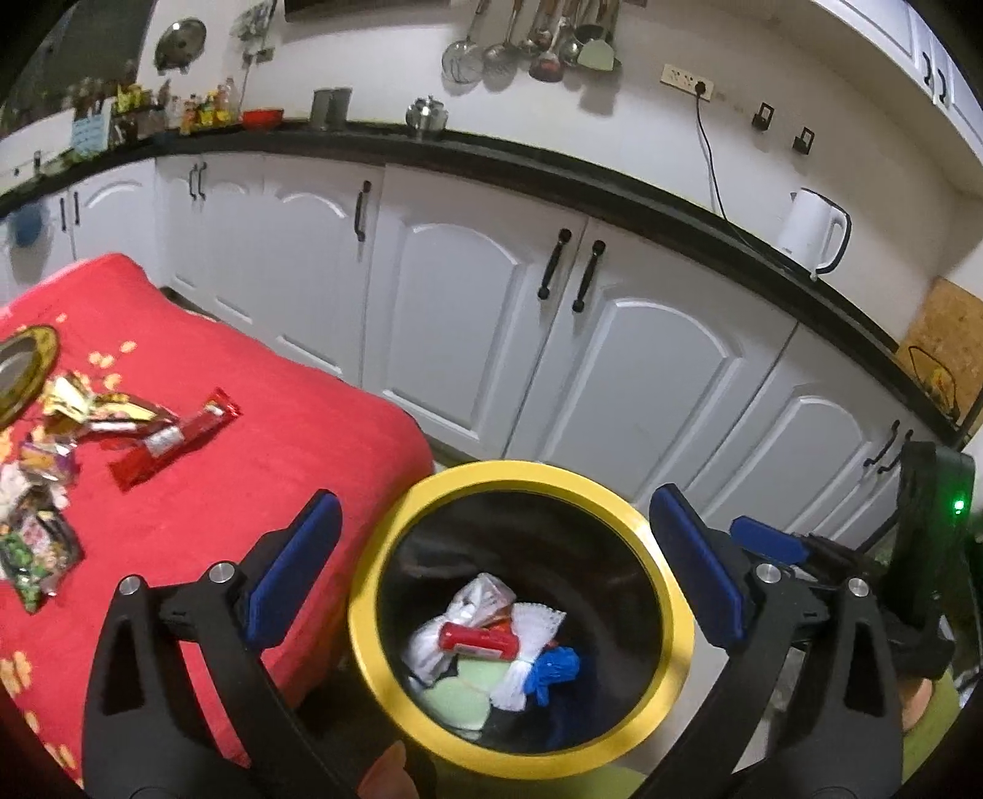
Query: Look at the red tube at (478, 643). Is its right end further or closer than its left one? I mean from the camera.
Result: Further
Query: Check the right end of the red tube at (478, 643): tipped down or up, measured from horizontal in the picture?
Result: Down
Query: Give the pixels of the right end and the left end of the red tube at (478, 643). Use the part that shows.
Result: (518, 649) and (439, 635)
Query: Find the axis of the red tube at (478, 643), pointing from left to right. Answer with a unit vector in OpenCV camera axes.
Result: (0.88, 0.40, 0.25)
